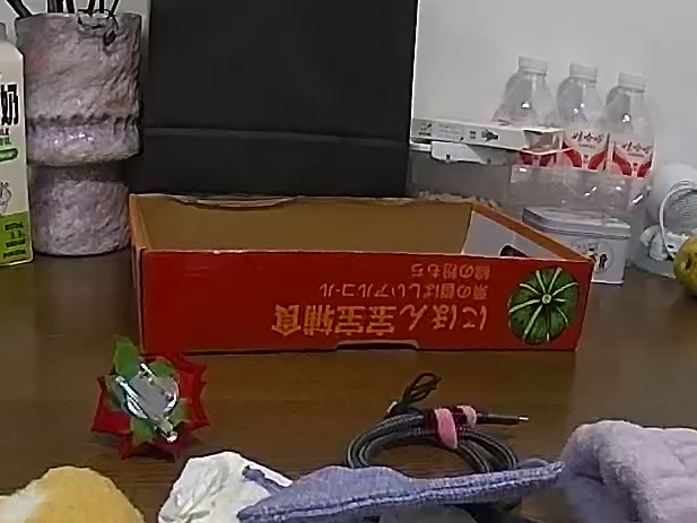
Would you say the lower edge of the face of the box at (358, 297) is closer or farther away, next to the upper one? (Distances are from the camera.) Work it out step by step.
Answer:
Normal (right, down, forward): (0.25, 0.29, -0.92)
Result: farther away
